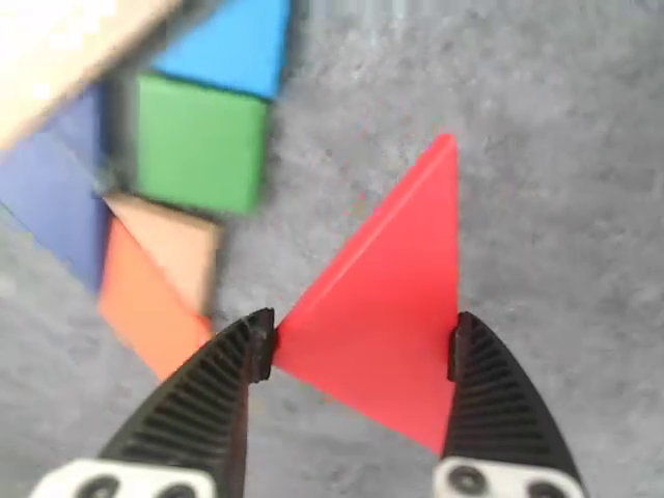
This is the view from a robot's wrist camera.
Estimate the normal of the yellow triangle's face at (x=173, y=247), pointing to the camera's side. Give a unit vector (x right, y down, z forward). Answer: x=0.06, y=0.44, z=-0.89
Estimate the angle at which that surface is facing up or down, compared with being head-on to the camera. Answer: Down by 27°.
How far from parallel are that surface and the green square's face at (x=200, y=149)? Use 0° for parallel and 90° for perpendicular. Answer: 2°.
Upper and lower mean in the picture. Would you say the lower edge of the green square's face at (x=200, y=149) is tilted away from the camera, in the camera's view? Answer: Yes.
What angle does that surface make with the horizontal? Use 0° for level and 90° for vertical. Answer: 0°.
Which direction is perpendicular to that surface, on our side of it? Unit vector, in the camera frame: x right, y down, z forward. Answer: x=0.04, y=0.42, z=-0.91
